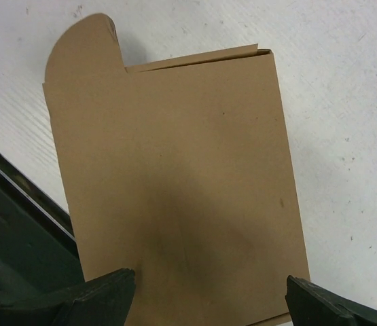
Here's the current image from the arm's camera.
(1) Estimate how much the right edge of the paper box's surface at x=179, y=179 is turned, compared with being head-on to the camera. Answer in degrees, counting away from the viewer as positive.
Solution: 3
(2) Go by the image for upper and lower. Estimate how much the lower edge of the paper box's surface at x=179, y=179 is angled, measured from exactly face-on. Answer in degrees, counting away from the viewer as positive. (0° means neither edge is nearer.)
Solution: 6
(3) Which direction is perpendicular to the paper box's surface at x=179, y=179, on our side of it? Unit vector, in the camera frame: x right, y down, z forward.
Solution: x=0.08, y=0.05, z=-1.00
